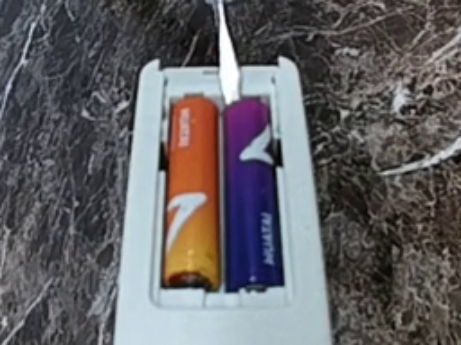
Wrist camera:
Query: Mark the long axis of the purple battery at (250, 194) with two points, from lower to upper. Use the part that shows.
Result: (254, 289) and (245, 99)
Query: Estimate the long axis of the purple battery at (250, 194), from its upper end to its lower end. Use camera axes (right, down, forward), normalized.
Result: (0.02, 0.78, -0.63)
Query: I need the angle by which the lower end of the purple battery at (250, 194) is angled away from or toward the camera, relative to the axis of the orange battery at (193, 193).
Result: 0 degrees
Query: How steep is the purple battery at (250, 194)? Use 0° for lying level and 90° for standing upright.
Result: 8 degrees
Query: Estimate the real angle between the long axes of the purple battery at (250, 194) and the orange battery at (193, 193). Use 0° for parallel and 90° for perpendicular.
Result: 1 degree
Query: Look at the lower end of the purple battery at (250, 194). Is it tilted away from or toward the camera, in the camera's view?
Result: toward
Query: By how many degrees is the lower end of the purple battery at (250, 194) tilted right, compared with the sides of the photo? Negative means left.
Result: 3
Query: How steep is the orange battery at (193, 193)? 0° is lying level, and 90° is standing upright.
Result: 9 degrees
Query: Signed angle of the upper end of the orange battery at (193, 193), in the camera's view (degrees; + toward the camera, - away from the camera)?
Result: -38
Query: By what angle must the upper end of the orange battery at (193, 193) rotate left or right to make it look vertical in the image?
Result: turn it 3 degrees left
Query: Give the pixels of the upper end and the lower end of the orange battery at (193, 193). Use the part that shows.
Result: (198, 97) and (189, 289)
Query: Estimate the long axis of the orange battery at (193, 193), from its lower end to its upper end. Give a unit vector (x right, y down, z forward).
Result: (0.00, -0.77, 0.63)
